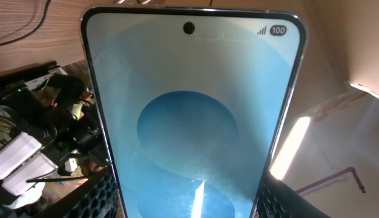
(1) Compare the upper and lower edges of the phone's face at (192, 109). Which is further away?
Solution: lower
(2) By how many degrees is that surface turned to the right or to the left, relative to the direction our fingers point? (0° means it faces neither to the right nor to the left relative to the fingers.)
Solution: left by 2°
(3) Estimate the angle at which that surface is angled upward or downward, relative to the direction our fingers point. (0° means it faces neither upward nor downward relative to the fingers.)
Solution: 0°
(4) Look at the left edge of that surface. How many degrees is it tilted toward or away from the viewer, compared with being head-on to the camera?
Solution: away by 3°
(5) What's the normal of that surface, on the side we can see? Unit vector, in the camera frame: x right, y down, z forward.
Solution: [-0.06, 0.44, -0.89]
